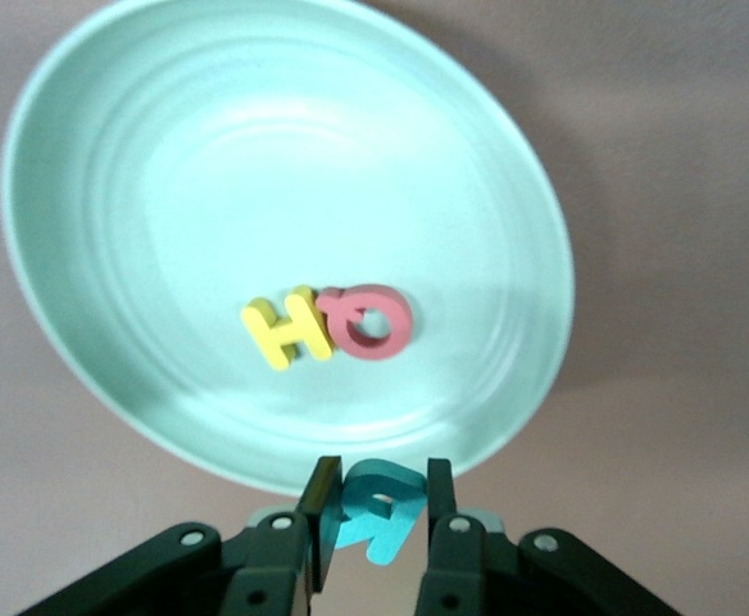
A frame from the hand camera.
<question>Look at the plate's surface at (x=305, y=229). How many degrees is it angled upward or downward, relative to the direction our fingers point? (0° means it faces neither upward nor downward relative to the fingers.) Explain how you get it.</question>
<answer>Normal (right, down, forward): (-0.19, 0.50, -0.85)
Fingers: (0.08, -0.08, 0.99)
Result: Down by 26 degrees.</answer>
